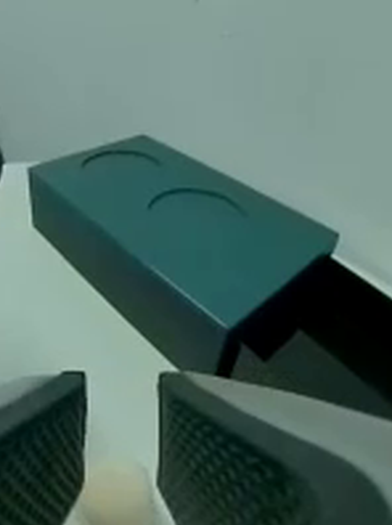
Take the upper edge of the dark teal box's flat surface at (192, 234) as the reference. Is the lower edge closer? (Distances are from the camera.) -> yes
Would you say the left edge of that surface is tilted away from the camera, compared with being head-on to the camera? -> no
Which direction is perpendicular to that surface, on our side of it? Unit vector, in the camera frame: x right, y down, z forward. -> [0.14, -0.75, -0.65]
